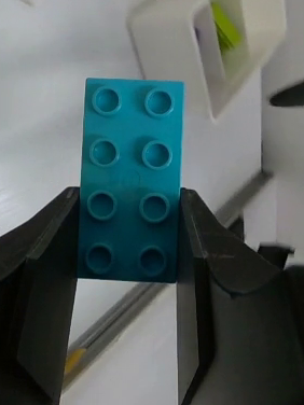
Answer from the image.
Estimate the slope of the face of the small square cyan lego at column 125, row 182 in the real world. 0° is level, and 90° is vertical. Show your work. Normal (right, down, forward): (0.00, 0.08, -1.00)
Up: (0.82, 0.19, -0.54)
Result: 56 degrees.
